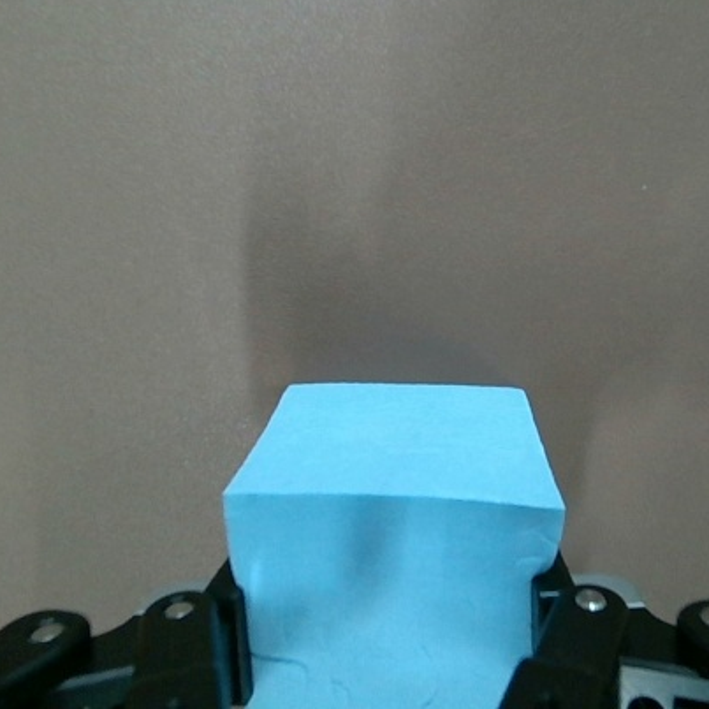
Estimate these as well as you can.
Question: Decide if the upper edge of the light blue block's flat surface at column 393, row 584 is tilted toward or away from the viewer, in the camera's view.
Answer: Toward

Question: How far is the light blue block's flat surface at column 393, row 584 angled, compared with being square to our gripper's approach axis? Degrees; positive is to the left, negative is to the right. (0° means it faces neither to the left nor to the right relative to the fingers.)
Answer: -2

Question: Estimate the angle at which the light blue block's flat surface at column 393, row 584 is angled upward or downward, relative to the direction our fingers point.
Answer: Down by 3°

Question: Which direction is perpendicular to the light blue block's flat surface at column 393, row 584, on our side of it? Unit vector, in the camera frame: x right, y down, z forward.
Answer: (-0.08, 0.26, -0.96)

